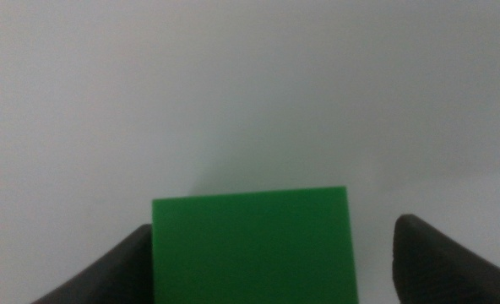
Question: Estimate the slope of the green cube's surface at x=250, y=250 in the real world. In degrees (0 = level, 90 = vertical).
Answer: 2 degrees

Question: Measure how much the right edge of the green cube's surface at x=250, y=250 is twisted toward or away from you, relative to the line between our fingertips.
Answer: Away from me by 3 degrees

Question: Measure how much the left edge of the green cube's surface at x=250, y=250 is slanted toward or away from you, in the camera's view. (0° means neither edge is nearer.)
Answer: Away from me by 1 degree

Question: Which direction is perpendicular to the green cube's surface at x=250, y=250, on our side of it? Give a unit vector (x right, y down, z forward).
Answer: (-0.02, -0.21, -0.98)

